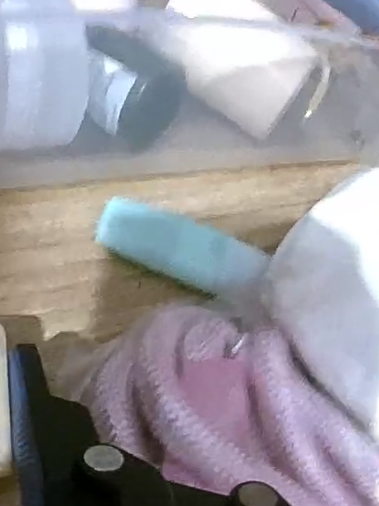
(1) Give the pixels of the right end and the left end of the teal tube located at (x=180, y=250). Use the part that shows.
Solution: (x=260, y=282) and (x=98, y=219)
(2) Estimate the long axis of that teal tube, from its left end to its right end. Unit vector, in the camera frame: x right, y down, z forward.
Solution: (0.93, 0.35, 0.11)
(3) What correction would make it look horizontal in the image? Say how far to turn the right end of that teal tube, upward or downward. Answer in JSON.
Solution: {"turn": "up", "degrees": 21}
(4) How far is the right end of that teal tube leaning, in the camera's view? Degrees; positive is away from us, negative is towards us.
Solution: 6
